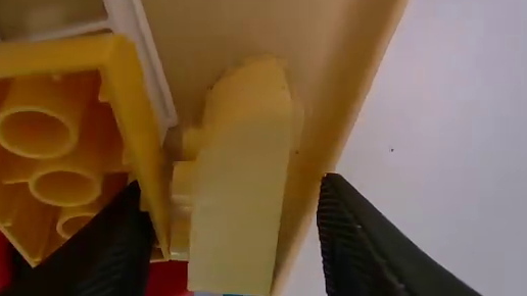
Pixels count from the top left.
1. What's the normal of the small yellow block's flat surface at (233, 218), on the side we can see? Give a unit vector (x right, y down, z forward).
[0.09, 0.57, -0.82]
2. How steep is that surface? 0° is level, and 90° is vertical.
3 degrees
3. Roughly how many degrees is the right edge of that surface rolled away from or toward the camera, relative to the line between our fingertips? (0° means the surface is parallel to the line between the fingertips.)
2 degrees away
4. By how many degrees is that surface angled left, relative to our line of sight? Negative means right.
-2
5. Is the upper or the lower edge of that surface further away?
lower
